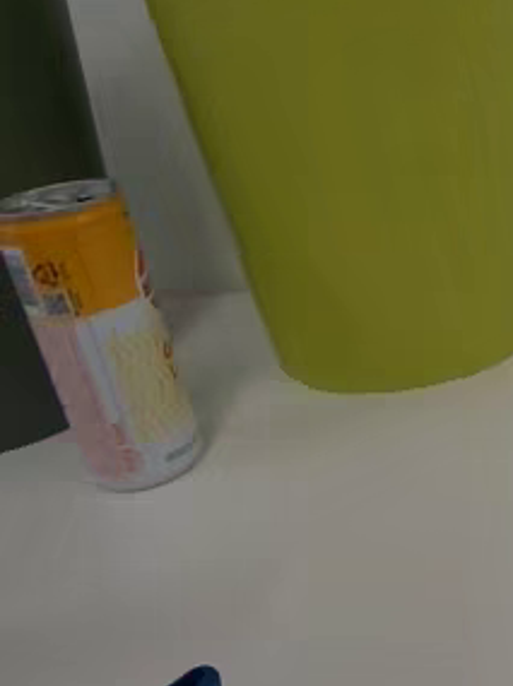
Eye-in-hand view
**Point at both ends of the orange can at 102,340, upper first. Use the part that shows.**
55,184 and 147,487

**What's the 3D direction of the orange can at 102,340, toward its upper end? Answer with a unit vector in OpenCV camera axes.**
[-0.19, -0.91, -0.36]

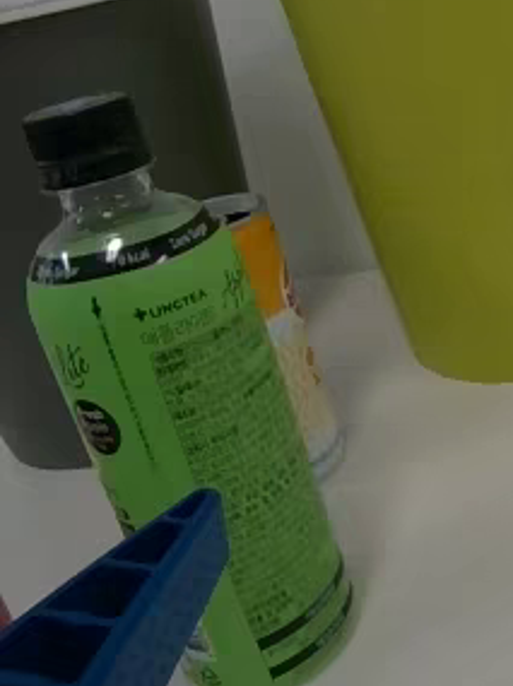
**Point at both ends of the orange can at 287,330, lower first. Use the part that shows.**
335,472 and 241,189

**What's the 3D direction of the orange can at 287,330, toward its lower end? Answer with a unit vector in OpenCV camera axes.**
[0.30, 0.86, 0.41]

